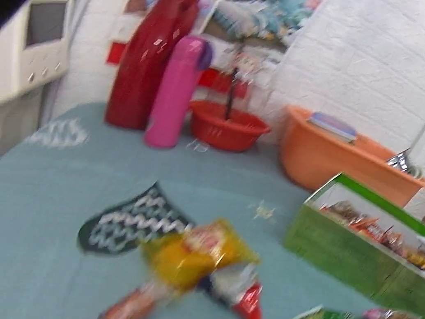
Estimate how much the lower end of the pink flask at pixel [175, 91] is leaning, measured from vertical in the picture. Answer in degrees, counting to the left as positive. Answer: 20
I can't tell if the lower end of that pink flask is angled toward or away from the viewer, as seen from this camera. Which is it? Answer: away
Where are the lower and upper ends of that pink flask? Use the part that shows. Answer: [157, 148] and [198, 36]
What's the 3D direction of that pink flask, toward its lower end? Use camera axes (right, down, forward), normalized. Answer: x=-0.30, y=0.88, z=0.36
